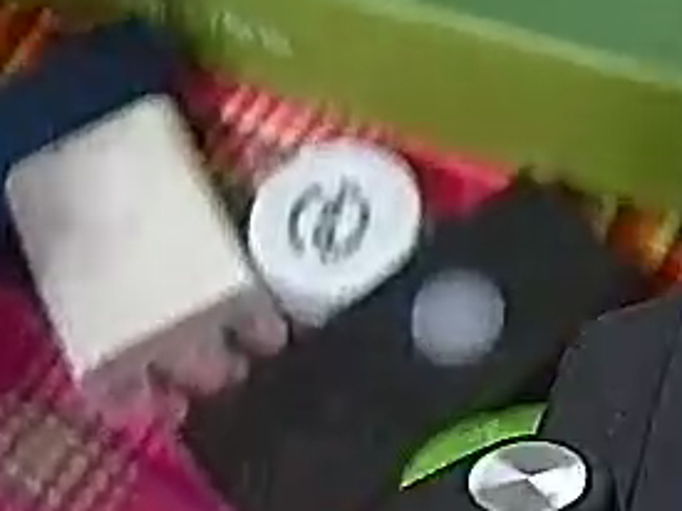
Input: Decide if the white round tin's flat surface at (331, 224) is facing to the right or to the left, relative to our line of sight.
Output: to the left
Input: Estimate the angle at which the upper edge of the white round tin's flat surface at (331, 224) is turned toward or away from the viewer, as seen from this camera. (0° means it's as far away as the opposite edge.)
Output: away from the viewer by 34 degrees
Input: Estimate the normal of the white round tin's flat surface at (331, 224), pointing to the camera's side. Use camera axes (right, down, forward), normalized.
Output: (-0.29, -0.52, -0.80)
